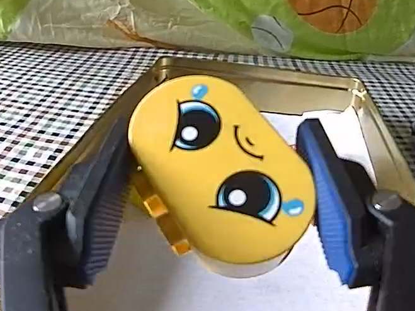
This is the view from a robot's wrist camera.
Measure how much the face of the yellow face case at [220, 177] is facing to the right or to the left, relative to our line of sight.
3 degrees left
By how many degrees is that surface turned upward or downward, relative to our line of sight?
20 degrees up
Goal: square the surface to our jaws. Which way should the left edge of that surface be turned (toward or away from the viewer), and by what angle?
turn it 4 degrees toward the viewer
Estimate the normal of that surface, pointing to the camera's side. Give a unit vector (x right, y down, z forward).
x=-0.07, y=-0.40, z=-0.92
